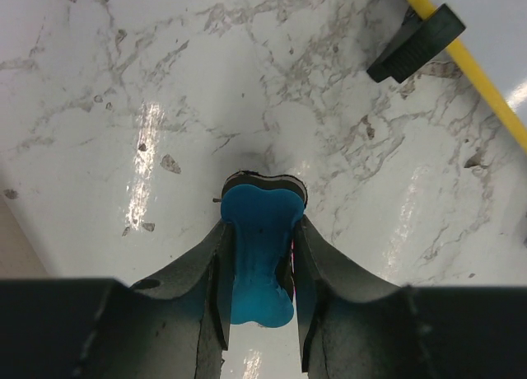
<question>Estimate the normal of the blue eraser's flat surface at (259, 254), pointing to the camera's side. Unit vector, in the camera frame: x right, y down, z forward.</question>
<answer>x=-0.01, y=0.27, z=-0.96</answer>
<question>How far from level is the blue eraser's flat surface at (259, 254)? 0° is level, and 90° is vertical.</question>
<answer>9°.</answer>
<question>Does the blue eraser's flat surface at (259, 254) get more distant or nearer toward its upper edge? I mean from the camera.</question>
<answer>Nearer.</answer>
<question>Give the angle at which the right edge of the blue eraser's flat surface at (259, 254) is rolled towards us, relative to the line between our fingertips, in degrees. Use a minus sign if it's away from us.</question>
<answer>0</answer>
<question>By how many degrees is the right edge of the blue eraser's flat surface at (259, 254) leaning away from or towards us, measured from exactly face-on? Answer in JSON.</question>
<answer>{"direction": "towards", "degrees": 1}</answer>
